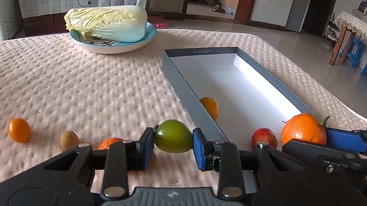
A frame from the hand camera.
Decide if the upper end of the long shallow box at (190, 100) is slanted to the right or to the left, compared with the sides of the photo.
left

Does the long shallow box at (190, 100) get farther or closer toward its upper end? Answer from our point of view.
farther

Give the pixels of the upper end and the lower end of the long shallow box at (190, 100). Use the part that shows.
(159, 55) and (220, 145)

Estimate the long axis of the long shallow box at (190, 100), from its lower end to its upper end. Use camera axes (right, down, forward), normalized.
(-0.39, -0.62, 0.68)

